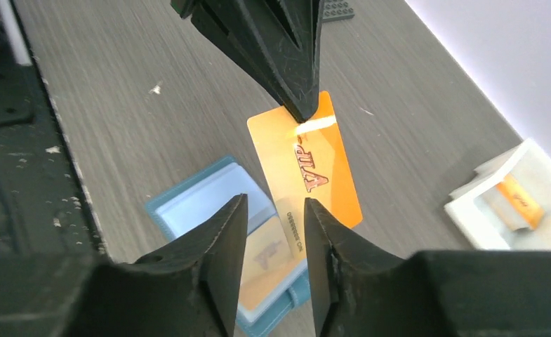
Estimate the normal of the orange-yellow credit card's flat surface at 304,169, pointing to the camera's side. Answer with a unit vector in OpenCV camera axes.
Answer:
(0.40, 0.11, -0.91)
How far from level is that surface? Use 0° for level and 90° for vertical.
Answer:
33°
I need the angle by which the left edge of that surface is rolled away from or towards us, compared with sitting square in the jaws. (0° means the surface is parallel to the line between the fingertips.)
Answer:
24° towards us
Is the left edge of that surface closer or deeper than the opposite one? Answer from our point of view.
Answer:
Closer
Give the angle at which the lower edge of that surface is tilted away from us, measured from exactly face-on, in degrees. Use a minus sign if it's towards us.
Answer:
7
